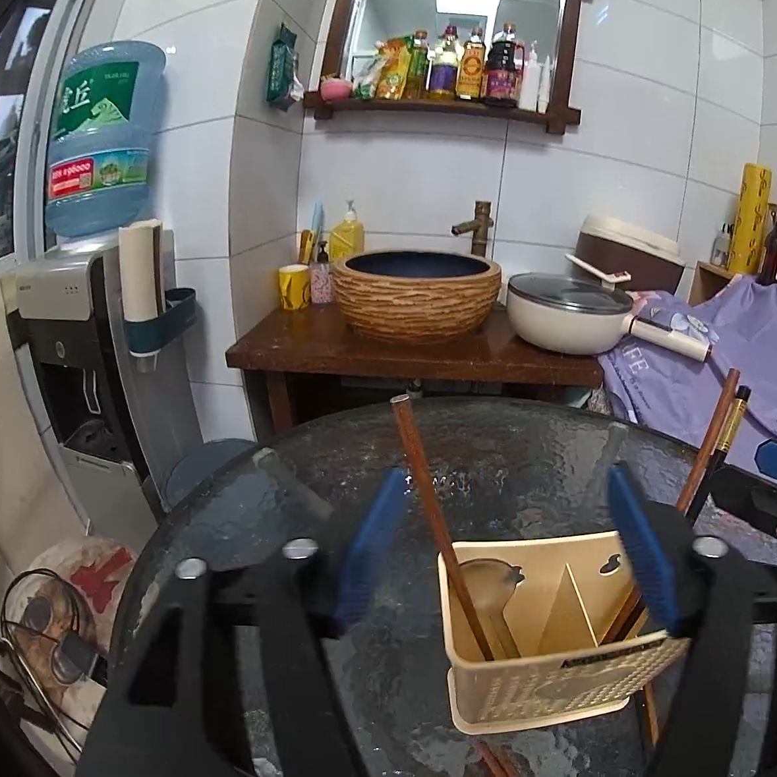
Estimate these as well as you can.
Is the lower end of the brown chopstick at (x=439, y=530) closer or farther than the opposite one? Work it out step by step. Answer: Ends: lower (x=489, y=660); upper (x=398, y=395)
Axis, upper to lower (right, down, forward): x=0.25, y=0.94, z=0.25
Result: farther
